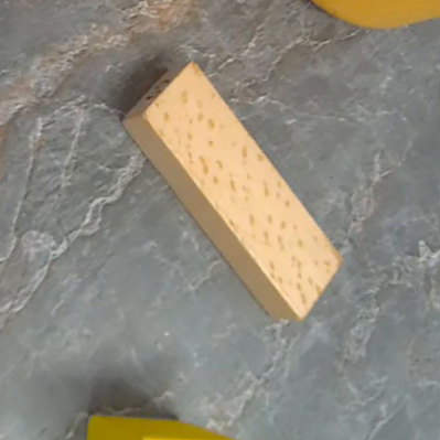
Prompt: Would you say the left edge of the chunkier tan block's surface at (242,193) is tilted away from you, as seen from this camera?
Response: Nope

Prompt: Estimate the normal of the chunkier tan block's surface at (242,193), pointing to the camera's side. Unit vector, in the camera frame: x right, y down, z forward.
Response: x=0.58, y=-0.05, z=-0.81

